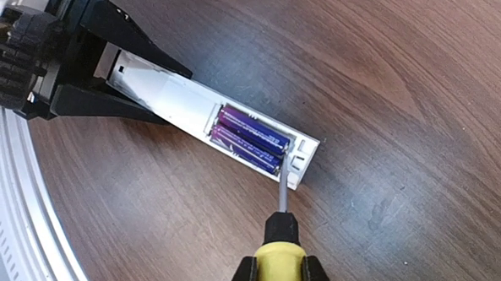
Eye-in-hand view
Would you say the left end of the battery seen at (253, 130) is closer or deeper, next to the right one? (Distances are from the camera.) deeper
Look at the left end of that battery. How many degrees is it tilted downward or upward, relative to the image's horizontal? 30° up
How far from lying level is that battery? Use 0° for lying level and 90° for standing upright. 4°
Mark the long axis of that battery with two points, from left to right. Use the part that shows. (220, 111) and (286, 149)
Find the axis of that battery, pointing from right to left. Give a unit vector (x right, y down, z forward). [-0.82, -0.49, 0.28]
